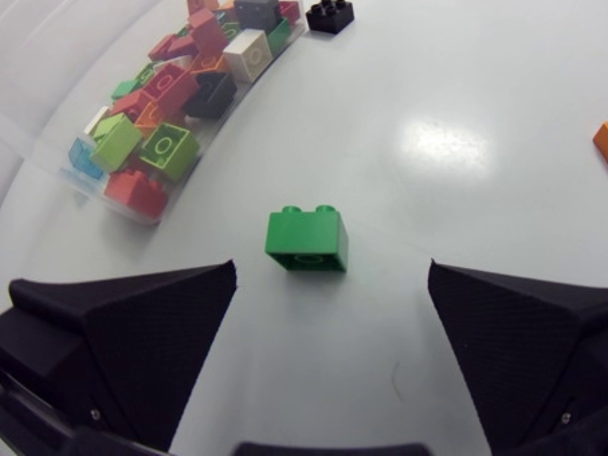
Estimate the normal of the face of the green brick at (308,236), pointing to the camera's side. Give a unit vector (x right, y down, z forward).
x=-0.26, y=-0.38, z=-0.89

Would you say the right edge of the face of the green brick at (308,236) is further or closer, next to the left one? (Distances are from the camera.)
closer

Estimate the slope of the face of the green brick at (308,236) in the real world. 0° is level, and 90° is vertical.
2 degrees

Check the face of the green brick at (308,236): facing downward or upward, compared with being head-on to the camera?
up

